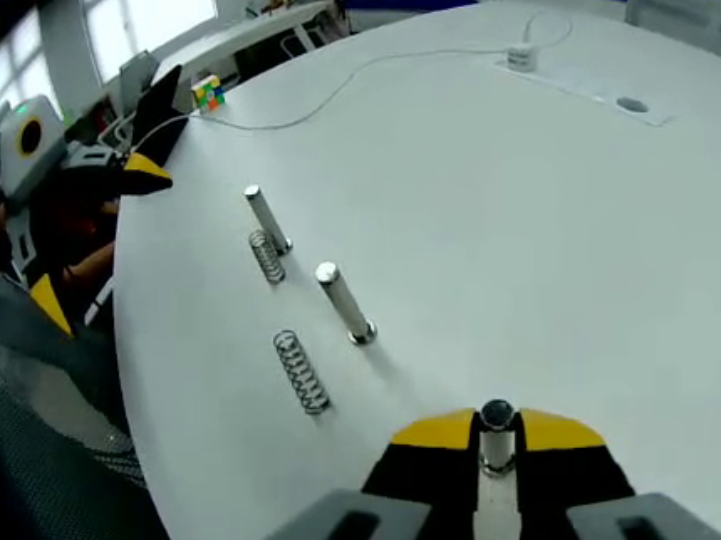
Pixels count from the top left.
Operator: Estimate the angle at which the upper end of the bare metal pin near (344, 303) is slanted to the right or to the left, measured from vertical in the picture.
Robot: 31° left
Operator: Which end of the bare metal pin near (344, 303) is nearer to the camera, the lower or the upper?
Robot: upper
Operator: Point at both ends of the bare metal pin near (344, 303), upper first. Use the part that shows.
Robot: (322, 263) and (369, 342)
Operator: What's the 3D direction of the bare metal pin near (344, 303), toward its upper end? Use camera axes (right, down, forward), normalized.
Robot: [-0.29, -0.63, -0.72]
